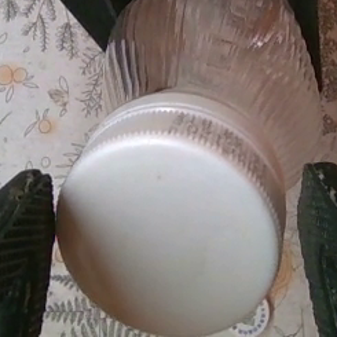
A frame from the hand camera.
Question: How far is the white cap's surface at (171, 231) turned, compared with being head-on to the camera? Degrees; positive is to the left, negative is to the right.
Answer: 12

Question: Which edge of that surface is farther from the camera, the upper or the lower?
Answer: The lower edge

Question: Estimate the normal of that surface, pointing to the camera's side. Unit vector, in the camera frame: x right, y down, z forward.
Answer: [-0.18, 0.48, -0.86]

